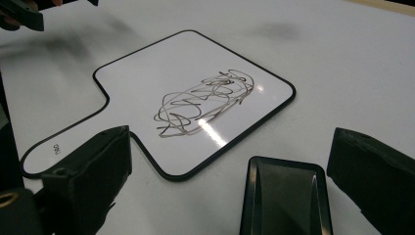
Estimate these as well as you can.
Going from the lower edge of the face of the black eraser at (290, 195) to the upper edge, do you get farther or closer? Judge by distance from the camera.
Farther.
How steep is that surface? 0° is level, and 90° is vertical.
4 degrees.
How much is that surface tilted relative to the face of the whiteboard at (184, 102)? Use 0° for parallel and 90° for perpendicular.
4 degrees.
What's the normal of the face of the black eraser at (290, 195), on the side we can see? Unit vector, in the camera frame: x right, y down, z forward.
x=-0.08, y=-0.61, z=-0.79
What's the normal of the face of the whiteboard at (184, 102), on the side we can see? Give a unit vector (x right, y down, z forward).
x=-0.09, y=-0.66, z=-0.75
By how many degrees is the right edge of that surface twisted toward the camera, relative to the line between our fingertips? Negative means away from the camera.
6
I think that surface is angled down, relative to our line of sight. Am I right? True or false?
False.
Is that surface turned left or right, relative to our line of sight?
Left.
